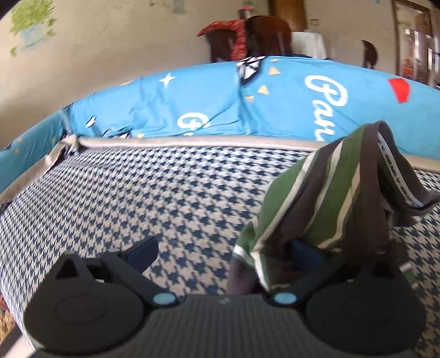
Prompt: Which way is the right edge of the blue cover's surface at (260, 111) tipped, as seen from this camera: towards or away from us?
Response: towards

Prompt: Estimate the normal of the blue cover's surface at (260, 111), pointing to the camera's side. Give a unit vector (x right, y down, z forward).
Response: [-0.37, 0.29, -0.88]

